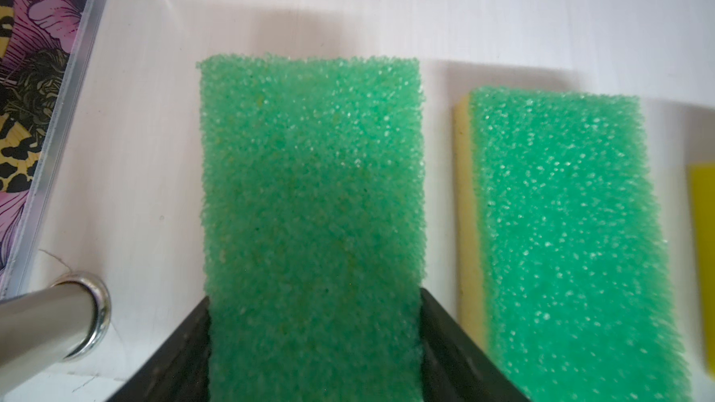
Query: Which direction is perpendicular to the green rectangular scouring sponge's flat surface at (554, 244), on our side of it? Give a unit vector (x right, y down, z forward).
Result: x=0.14, y=-0.06, z=-0.99
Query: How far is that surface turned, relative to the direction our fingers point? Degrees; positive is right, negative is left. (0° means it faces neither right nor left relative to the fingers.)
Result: -1
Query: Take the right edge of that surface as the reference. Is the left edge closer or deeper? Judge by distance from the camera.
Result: closer
